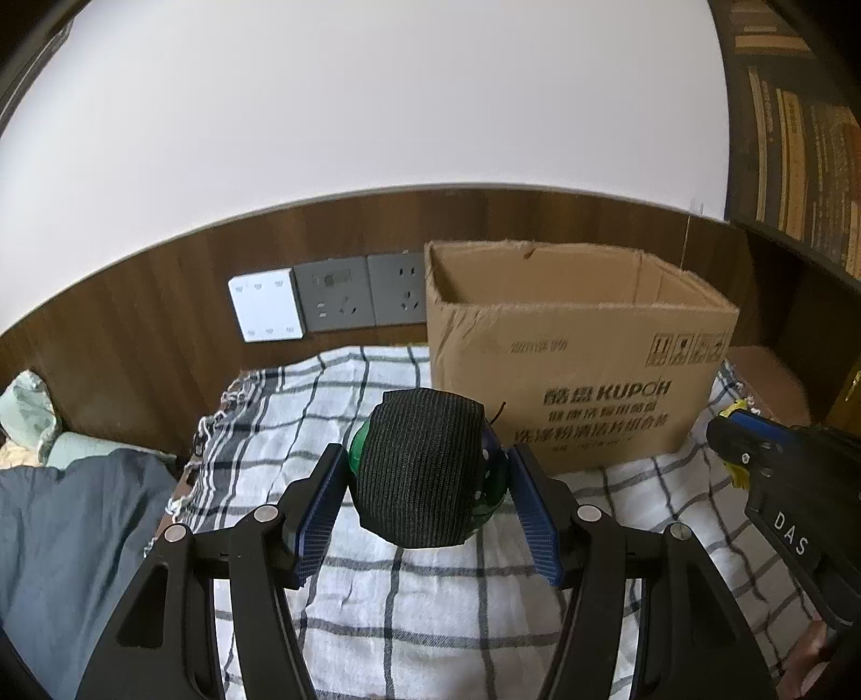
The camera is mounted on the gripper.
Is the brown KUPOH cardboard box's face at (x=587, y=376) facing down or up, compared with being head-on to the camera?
down

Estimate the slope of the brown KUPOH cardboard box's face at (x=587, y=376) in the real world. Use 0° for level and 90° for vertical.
87 degrees

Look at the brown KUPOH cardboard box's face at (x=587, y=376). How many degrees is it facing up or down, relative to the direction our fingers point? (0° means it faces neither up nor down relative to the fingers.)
19 degrees down

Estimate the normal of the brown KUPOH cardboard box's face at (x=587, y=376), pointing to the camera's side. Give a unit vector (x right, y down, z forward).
(0.01, 0.52, -0.85)

